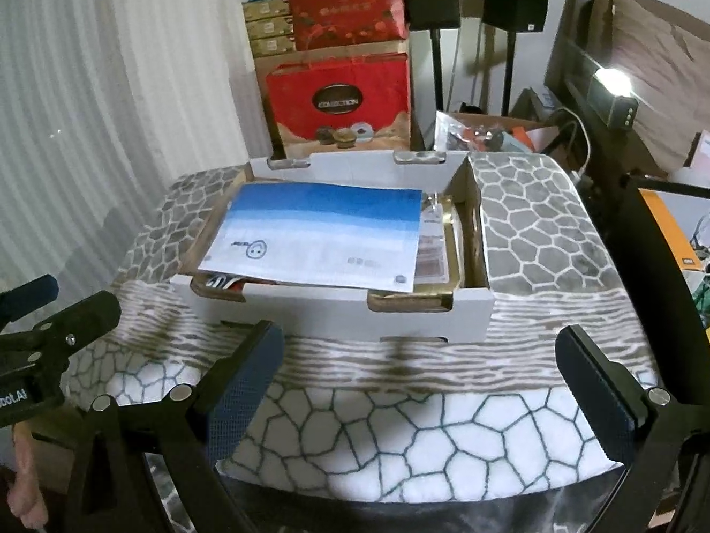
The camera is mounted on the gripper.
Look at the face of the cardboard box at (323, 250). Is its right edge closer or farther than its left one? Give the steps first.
Normal (right, down, forward): [-0.15, -0.53, -0.84]
Result: closer
